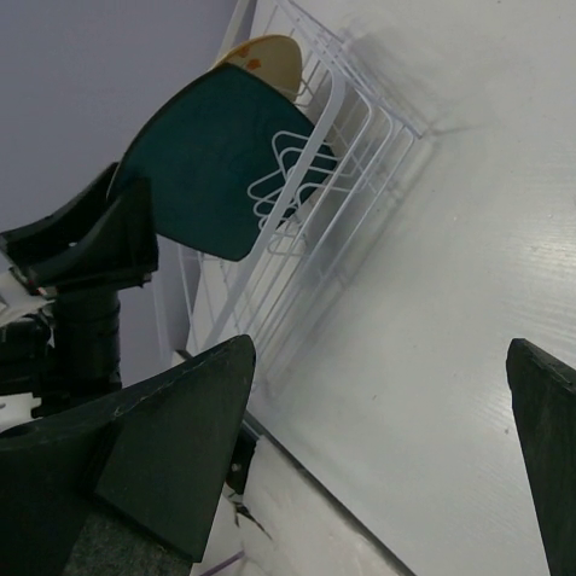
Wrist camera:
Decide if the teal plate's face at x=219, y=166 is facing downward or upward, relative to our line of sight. Downward.
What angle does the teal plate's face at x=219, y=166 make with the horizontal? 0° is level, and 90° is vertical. 90 degrees.
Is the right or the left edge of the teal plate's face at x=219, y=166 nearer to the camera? The left edge.
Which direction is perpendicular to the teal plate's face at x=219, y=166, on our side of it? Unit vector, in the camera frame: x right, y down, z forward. (0.32, 0.57, -0.76)
